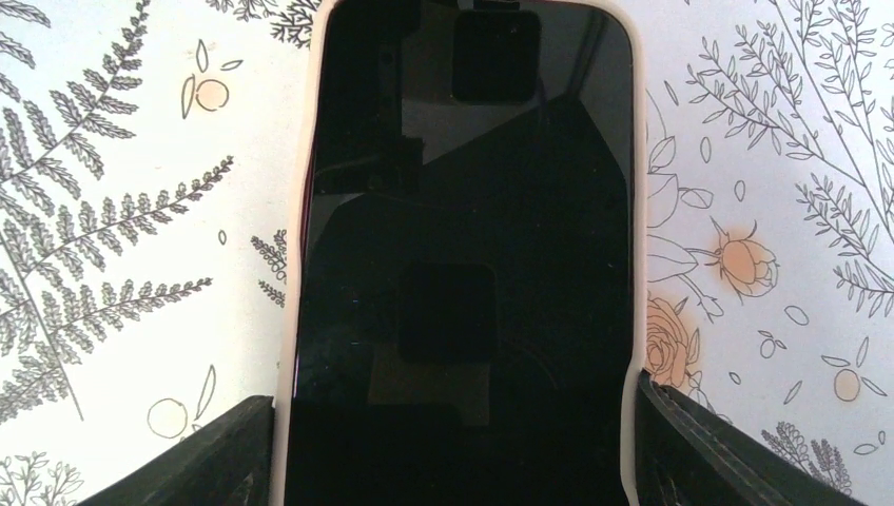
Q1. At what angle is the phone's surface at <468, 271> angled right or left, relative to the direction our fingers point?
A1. 8 deg right

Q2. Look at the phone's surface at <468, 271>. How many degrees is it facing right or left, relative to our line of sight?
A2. 7 deg right

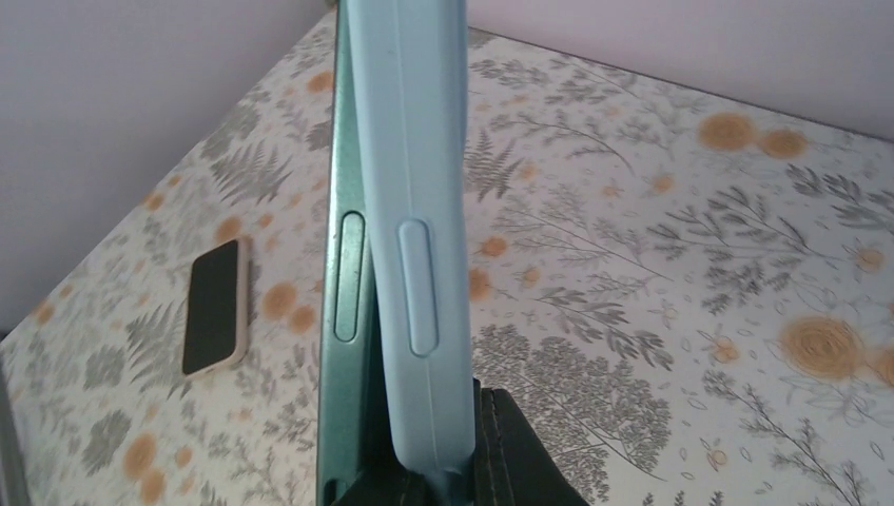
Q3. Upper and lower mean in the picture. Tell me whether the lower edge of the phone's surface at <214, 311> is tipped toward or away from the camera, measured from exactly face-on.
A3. toward the camera

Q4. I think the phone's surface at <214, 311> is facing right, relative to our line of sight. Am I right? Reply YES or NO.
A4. NO

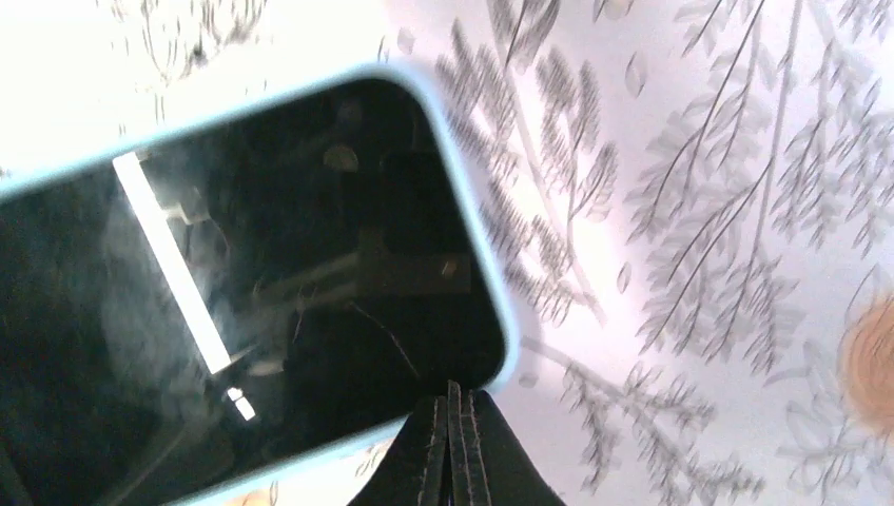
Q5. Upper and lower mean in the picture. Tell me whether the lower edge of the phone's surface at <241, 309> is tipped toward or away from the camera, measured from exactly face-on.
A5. away from the camera

